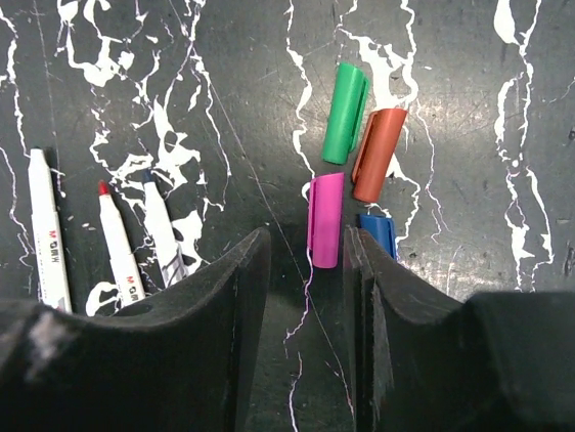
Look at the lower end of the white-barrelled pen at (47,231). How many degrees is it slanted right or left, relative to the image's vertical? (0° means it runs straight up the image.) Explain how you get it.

Ends: lower (57,314); upper (37,148)
Result: right by 7 deg

